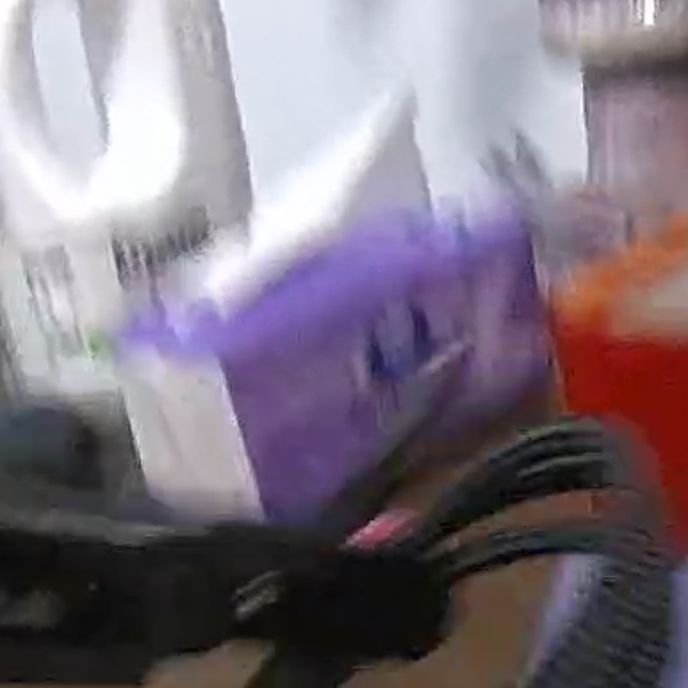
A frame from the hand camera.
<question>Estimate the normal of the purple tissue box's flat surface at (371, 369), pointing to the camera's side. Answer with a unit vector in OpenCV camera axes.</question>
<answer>x=0.54, y=0.08, z=-0.84</answer>
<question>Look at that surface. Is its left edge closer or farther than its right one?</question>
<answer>closer</answer>
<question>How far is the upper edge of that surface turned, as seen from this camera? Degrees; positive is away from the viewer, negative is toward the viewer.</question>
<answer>-7</answer>
